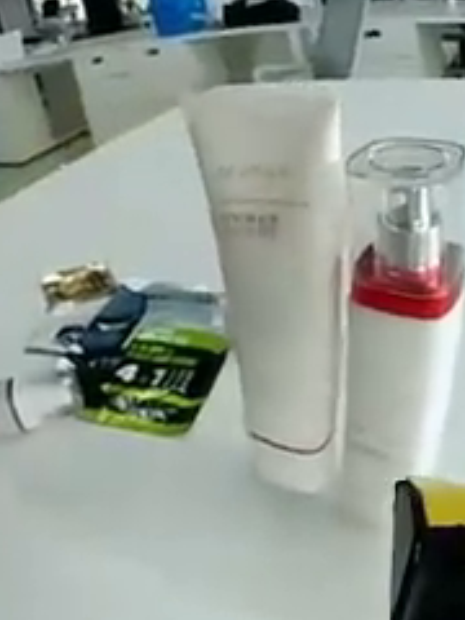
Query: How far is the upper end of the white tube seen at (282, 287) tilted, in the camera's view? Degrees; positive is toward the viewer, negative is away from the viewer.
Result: 32
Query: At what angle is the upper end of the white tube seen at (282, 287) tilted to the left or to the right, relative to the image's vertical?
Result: 4° to the left
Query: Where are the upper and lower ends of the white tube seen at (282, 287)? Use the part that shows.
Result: (257, 82) and (288, 494)
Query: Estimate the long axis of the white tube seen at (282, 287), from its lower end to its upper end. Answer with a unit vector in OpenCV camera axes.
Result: x=-0.11, y=-0.87, z=-0.49
